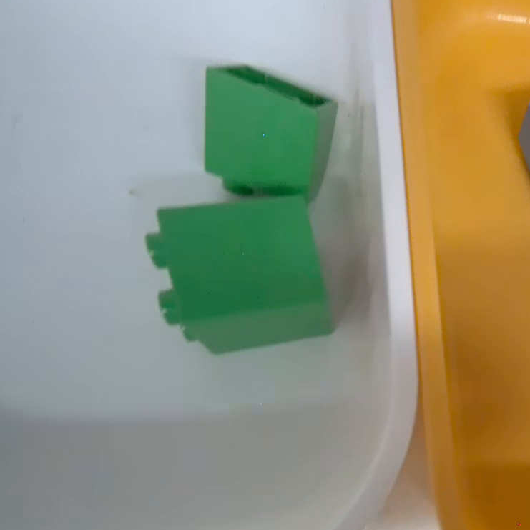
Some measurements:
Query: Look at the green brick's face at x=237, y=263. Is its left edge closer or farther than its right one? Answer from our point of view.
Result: Farther.
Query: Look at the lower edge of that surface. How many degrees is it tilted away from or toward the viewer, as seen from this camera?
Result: Toward by 22°.
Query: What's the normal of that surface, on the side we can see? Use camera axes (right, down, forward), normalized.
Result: x=-0.16, y=-0.37, z=-0.92
